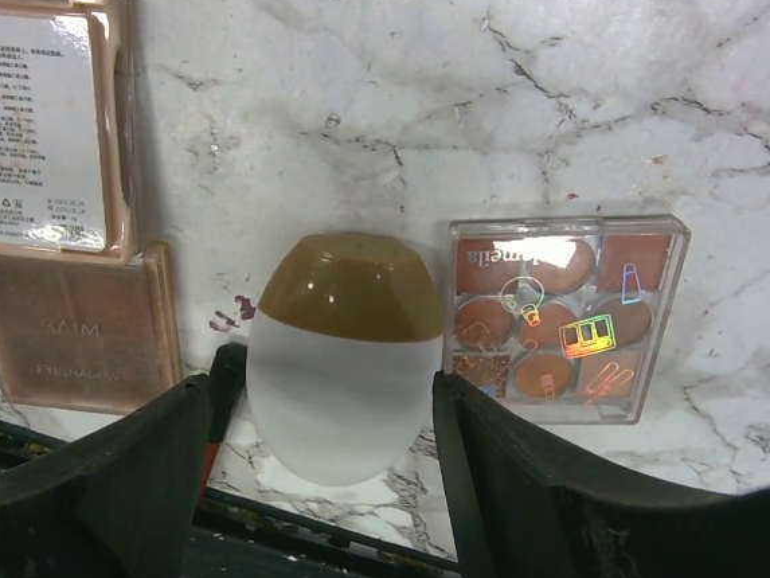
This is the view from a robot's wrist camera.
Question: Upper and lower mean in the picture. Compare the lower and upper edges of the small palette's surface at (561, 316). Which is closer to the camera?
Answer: Upper

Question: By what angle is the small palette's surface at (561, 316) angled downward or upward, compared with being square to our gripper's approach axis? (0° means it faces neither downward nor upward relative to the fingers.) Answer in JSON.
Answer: {"direction": "up", "degrees": 21}

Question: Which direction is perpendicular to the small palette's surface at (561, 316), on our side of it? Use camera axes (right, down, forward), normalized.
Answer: [-0.07, 0.43, -0.90]

